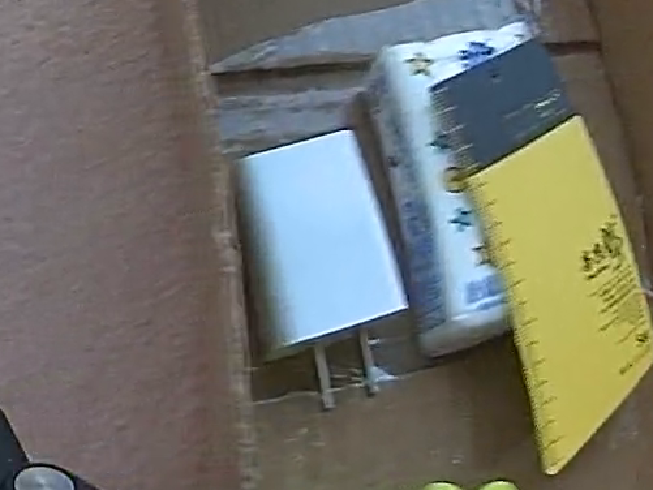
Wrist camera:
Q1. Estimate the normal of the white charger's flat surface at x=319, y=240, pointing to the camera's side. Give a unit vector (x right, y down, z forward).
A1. [0.32, -0.29, -0.90]

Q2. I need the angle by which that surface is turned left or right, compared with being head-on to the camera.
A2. 19 deg right

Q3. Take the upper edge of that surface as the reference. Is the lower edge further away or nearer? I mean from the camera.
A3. nearer

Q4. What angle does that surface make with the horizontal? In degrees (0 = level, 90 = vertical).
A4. 2 deg

